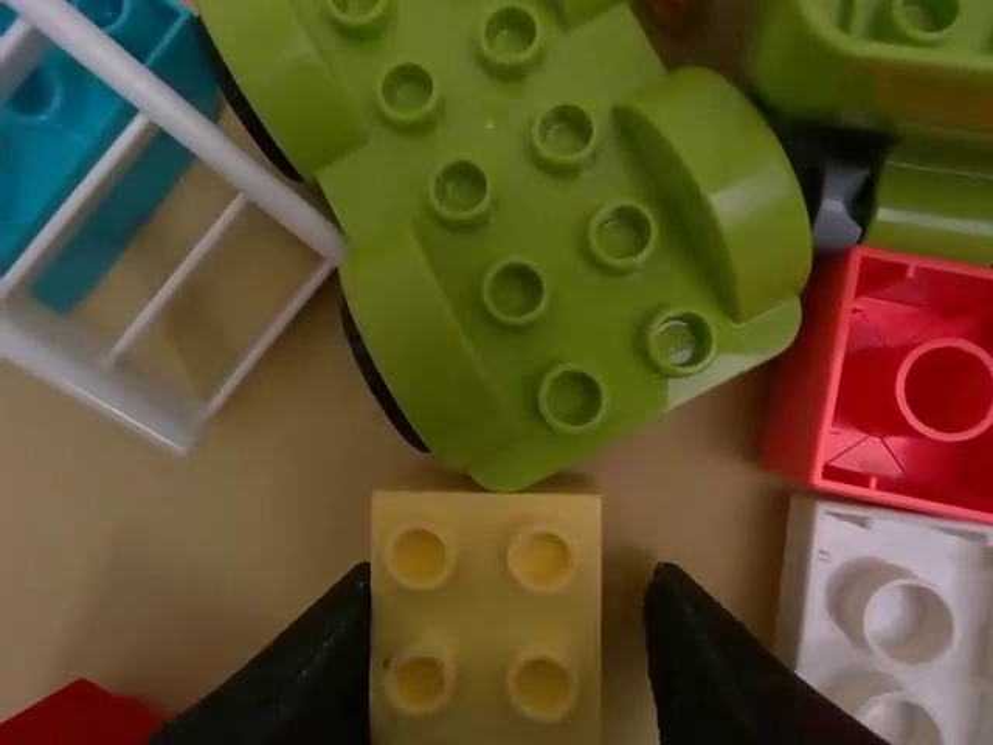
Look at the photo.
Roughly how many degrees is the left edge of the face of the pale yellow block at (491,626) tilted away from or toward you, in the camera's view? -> Away by 2°
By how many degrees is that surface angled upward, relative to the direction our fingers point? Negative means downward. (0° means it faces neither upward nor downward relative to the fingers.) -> 32
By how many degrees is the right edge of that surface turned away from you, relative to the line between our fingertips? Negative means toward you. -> 0
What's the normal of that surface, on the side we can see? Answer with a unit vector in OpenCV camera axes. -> [-0.02, -0.11, -0.99]
